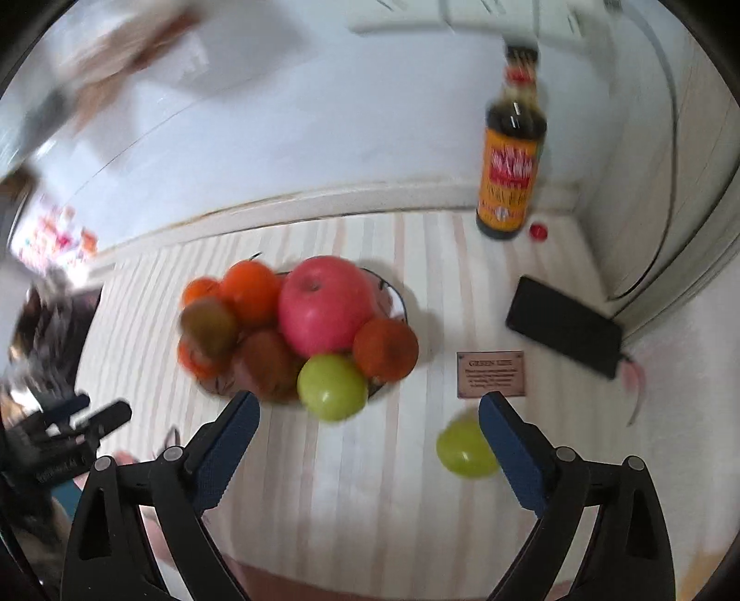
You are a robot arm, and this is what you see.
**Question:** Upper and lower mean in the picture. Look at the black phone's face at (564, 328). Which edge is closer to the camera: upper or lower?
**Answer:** The lower edge.

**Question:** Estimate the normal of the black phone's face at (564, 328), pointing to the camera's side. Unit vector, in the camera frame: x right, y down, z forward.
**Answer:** x=-0.17, y=-0.45, z=-0.88

